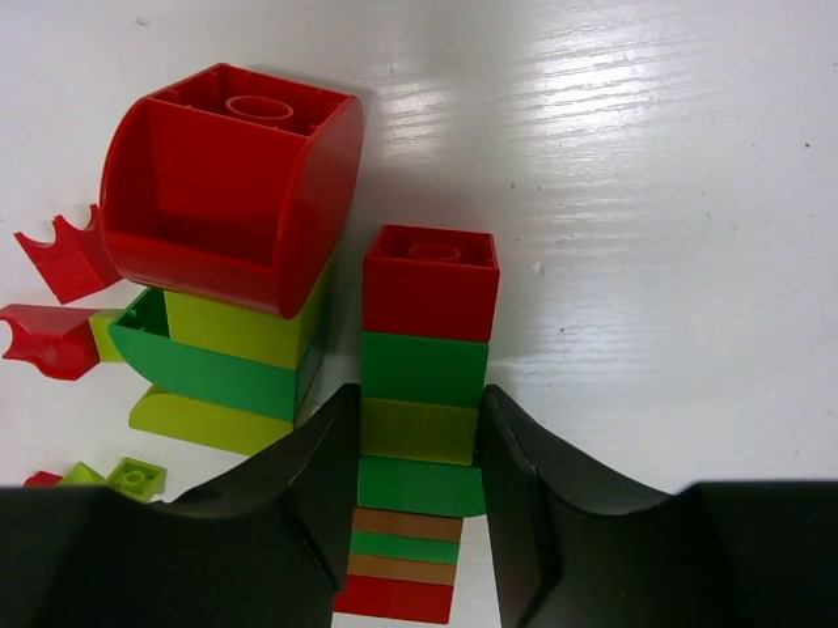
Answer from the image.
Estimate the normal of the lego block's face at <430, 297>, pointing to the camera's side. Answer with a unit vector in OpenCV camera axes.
[-0.05, 0.42, -0.90]
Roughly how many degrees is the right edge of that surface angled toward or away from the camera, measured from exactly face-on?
Toward the camera by 2°.
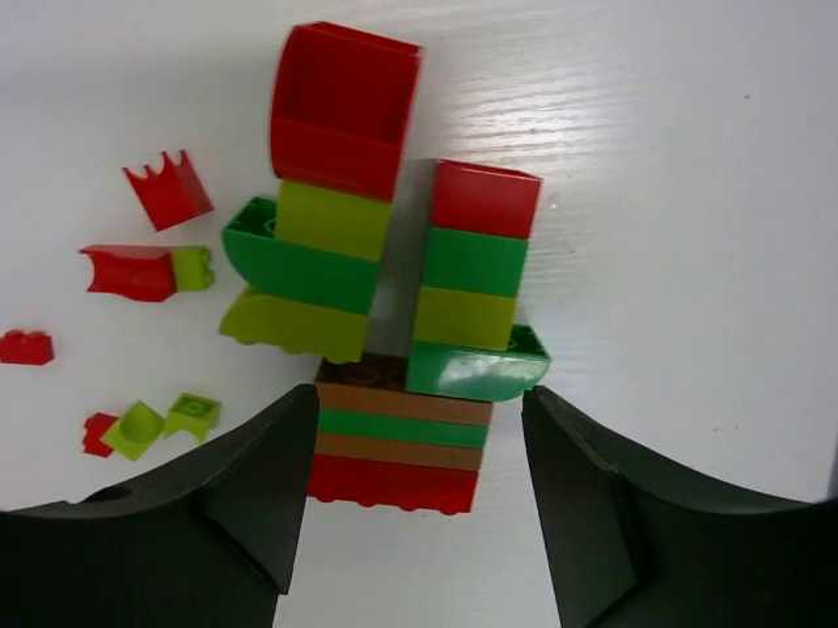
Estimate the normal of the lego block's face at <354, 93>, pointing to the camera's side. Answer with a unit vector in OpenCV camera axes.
[0.04, 0.19, -0.98]
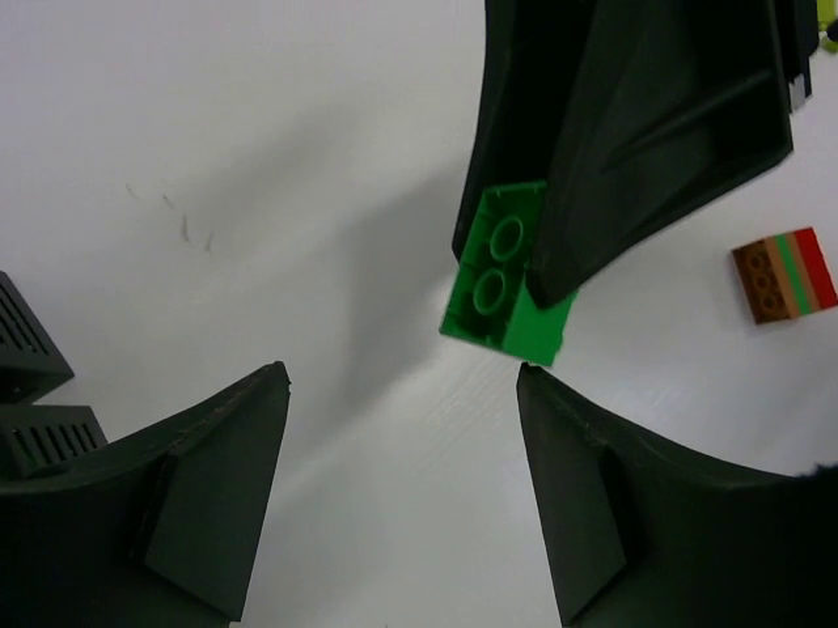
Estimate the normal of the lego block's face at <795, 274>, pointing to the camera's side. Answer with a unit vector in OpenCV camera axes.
[0.20, -0.16, -0.97]
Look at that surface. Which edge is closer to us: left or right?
The left edge.
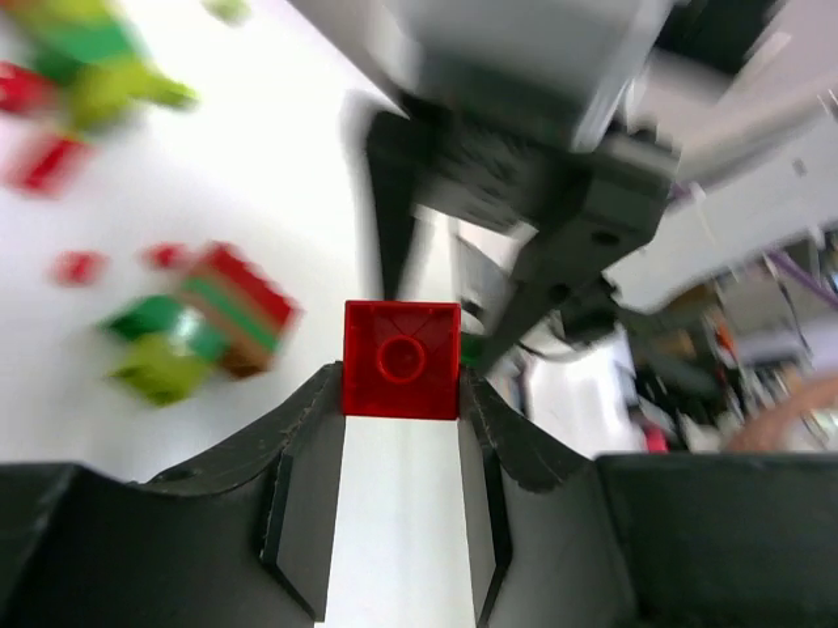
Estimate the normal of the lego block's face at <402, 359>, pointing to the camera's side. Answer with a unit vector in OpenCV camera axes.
[-0.08, 0.00, -1.00]
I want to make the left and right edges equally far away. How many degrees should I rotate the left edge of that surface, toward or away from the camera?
Turn it toward the camera by 7°.
